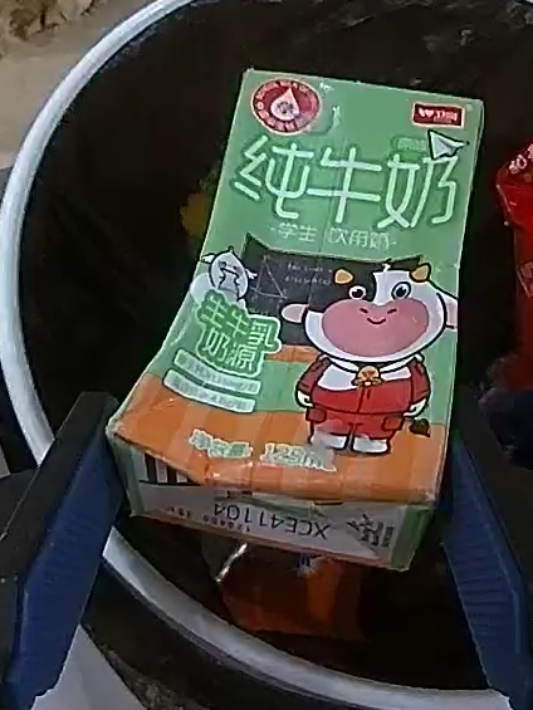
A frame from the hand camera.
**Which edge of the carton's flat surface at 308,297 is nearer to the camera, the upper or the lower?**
lower

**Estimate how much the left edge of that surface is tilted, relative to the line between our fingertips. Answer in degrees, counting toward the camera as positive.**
-1

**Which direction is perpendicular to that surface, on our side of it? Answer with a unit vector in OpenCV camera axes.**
(-0.01, -0.43, -0.90)

